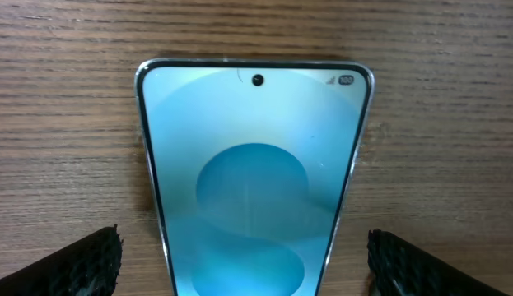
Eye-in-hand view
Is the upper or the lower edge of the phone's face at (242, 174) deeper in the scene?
the lower edge

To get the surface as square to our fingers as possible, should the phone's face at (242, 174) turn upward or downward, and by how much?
turn it upward by 2 deg

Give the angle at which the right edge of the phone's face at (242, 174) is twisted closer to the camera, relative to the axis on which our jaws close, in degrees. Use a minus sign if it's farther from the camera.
-5

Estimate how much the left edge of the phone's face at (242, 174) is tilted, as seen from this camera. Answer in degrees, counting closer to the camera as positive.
4

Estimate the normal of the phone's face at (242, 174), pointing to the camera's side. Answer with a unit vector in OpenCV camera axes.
(0.10, 0.47, -0.88)

